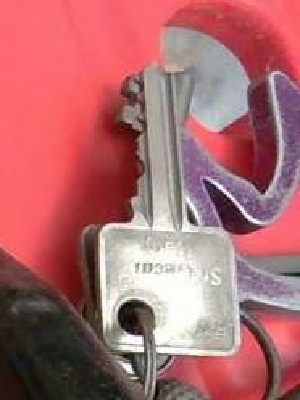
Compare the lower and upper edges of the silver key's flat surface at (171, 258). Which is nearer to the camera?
the lower edge
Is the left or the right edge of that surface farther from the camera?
the right edge
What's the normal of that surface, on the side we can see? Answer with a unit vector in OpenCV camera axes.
[0.49, -0.40, -0.77]
